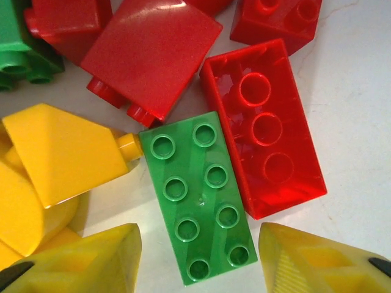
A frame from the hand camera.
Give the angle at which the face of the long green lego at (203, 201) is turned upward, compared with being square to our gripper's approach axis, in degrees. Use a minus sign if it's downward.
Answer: 24
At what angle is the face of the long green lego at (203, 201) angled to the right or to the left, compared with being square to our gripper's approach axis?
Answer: 9° right
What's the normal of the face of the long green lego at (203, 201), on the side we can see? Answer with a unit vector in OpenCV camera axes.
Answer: [0.12, 0.02, -0.99]
